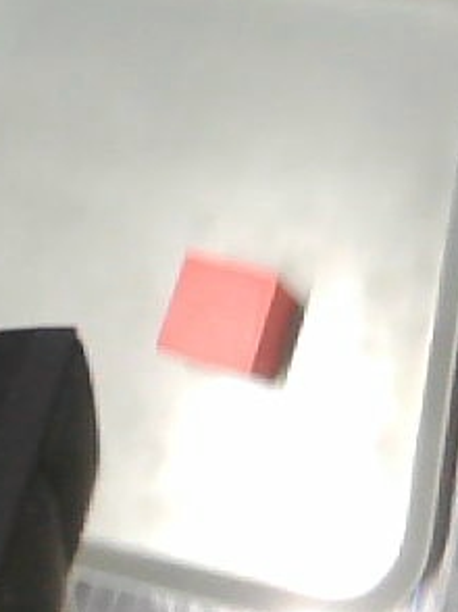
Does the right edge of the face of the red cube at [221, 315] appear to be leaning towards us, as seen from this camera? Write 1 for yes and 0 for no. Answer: 1
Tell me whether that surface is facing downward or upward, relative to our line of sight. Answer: Up.
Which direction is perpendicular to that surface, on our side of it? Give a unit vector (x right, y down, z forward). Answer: x=-0.24, y=-0.21, z=-0.95
